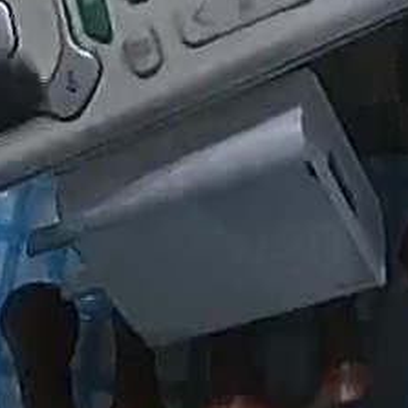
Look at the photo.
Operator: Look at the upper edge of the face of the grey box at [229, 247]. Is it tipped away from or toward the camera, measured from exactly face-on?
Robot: toward the camera
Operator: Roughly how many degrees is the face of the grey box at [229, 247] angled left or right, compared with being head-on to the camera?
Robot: right by 1 degree
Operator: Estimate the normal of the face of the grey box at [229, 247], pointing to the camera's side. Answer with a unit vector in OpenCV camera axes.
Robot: (0.00, 0.70, -0.72)
